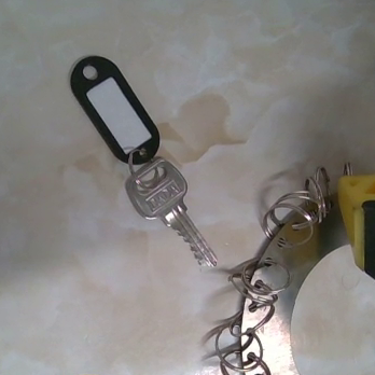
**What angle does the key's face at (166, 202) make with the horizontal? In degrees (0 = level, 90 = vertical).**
2°

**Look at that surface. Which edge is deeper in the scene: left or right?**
Right

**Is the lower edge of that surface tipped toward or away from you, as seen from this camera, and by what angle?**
Toward by 3°

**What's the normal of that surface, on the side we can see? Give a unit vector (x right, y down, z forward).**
(0.37, -0.08, -0.92)

